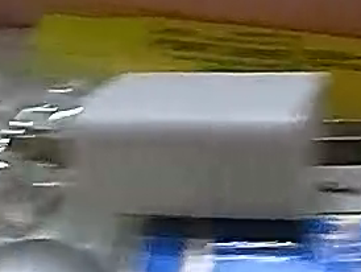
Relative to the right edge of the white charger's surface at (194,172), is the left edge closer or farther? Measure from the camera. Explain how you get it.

Normal (right, down, forward): (-0.21, 0.24, -0.95)
Result: Farther.

